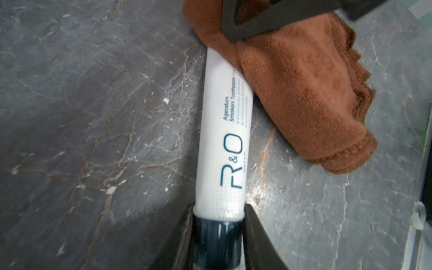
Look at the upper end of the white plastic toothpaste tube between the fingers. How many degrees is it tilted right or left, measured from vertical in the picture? Right by 2°
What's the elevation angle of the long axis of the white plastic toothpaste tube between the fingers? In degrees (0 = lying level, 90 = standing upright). 5°
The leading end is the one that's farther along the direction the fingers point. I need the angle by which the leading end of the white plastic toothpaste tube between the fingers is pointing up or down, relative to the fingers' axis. Up by 40°
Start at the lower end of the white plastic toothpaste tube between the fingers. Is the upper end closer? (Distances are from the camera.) No
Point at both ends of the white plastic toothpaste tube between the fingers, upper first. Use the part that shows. (227, 48) and (218, 269)
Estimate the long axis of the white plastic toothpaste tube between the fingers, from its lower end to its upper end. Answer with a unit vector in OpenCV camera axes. (0.06, -0.93, 0.37)
